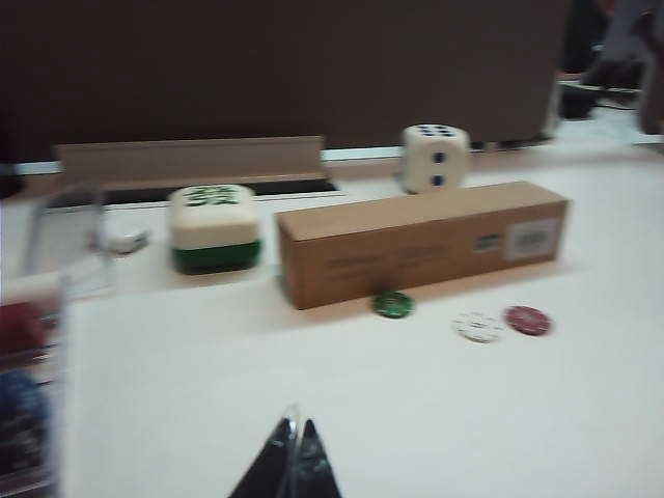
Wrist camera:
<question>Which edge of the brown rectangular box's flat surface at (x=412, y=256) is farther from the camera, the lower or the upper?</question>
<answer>the lower edge</answer>
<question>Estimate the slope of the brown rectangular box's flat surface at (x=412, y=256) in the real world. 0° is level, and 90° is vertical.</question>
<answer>87 degrees</answer>
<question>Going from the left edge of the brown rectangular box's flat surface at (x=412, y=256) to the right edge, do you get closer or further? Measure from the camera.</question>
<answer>further</answer>
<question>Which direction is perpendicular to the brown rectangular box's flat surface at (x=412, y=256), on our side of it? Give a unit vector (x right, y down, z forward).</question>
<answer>[0.35, 0.40, -0.85]</answer>
